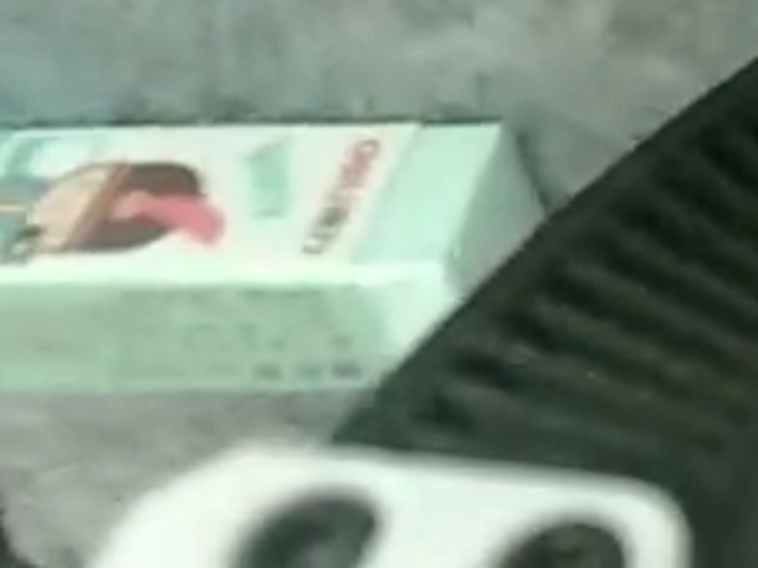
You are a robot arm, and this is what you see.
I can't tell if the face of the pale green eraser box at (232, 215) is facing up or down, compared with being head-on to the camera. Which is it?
up
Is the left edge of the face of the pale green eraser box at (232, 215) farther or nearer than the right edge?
farther
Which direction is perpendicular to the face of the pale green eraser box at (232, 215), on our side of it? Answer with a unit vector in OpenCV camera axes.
x=-0.31, y=-0.62, z=-0.73
